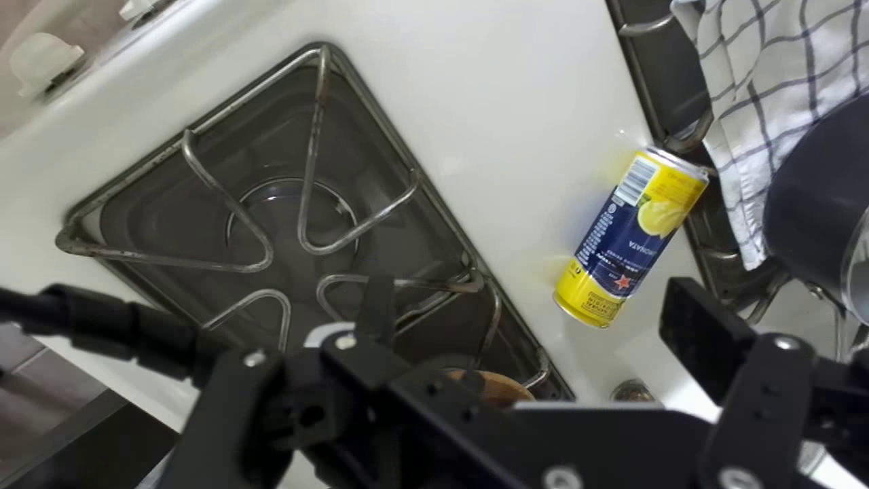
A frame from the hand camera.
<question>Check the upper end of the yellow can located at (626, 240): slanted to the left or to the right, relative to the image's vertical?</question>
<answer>To the right.</answer>
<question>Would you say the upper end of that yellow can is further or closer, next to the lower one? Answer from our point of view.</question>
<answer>Closer.</answer>
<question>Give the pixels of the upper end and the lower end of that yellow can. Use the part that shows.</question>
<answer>(681, 156) and (574, 319)</answer>
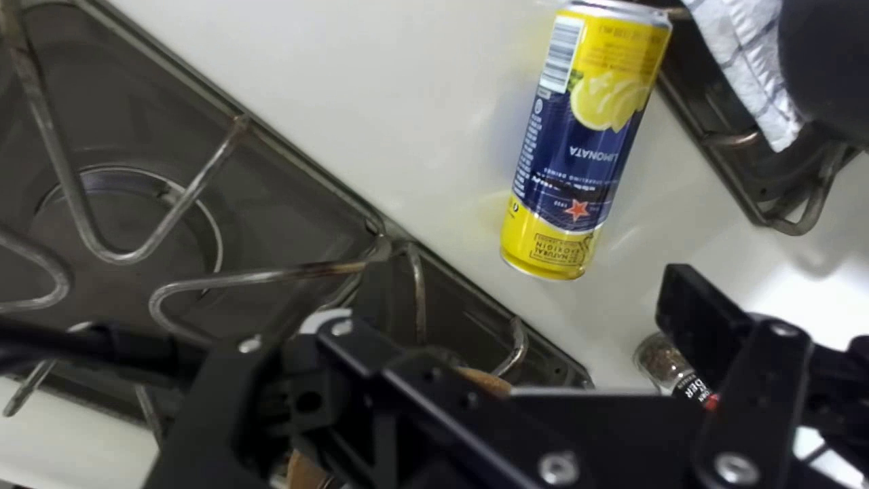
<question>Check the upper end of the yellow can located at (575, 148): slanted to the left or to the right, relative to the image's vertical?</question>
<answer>To the right.</answer>
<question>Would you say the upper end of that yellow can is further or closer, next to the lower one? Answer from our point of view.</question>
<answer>Closer.</answer>
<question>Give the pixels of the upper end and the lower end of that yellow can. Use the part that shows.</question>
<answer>(621, 0) and (535, 276)</answer>
